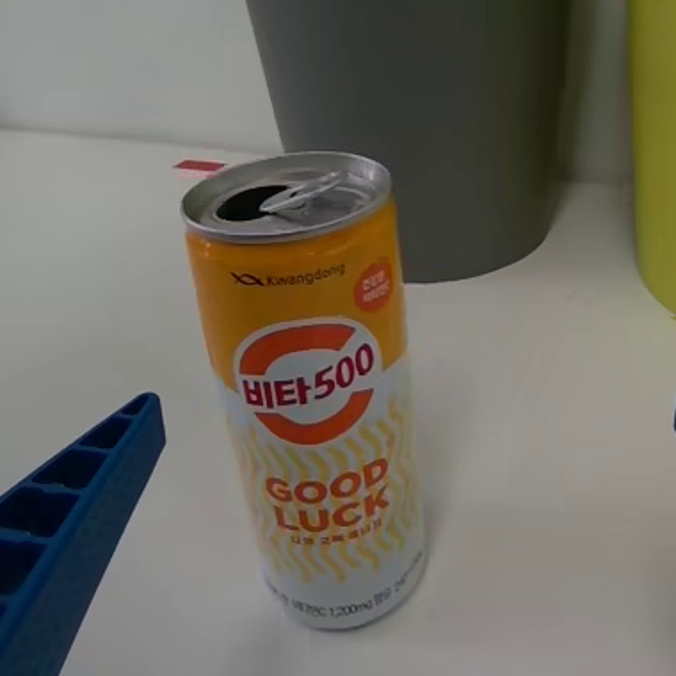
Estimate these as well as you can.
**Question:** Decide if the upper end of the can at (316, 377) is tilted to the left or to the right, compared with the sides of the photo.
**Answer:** To the left

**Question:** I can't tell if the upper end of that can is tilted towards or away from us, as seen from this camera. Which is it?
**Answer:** Towards us

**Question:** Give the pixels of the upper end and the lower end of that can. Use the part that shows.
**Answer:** (277, 157) and (360, 624)

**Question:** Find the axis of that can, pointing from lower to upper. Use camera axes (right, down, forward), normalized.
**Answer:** (-0.14, -0.84, -0.53)

